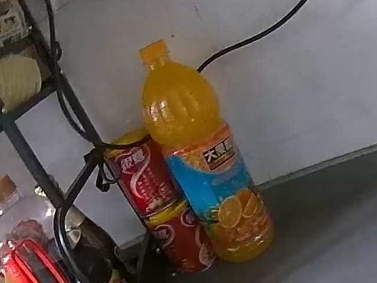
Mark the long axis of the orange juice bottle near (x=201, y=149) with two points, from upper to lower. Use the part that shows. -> (x=152, y=43) and (x=253, y=256)
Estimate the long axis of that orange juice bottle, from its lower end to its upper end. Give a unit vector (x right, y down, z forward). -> (-0.44, -0.88, -0.18)
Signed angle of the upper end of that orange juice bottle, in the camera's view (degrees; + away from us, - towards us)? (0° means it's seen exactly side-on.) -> -13
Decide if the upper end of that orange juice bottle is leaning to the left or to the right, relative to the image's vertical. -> left
